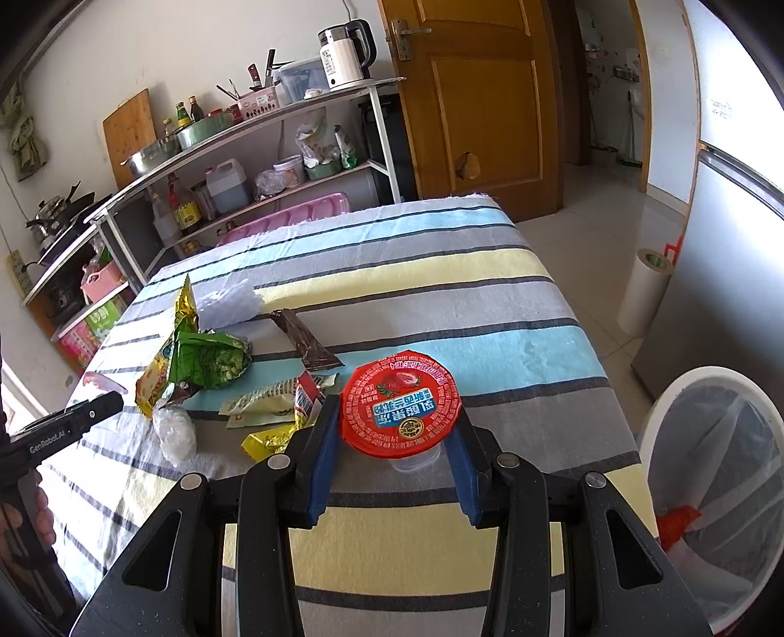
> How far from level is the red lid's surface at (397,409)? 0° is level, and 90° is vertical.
3 degrees.
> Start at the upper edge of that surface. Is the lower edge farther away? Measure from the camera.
No.
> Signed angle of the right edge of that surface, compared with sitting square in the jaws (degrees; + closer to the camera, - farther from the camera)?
8
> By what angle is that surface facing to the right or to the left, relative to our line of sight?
8 degrees left.
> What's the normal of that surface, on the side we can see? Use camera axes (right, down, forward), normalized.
x=-0.14, y=-0.74, z=-0.66
